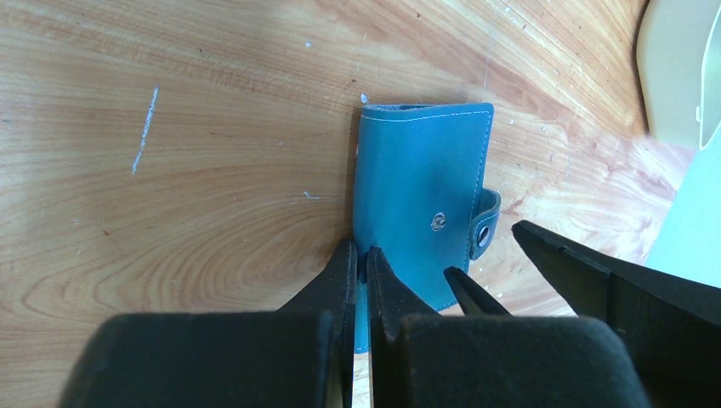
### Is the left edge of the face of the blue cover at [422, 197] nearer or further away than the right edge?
Nearer.

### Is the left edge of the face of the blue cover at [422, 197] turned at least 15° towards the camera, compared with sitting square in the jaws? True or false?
True.

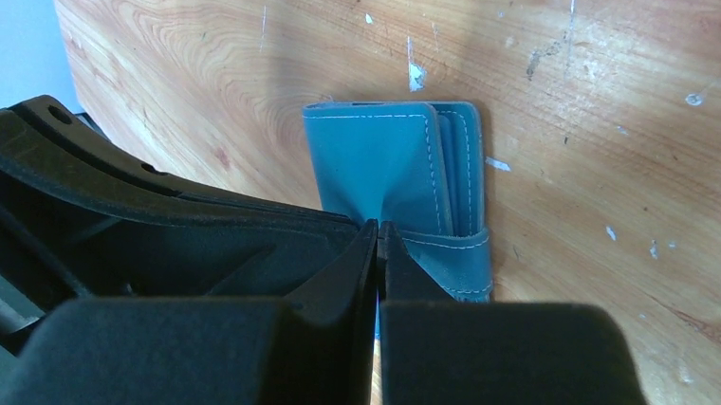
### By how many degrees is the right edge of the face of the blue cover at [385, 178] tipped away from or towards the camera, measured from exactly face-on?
Towards the camera by 42°.

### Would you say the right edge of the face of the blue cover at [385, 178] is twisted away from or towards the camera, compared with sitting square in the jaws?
Towards the camera.

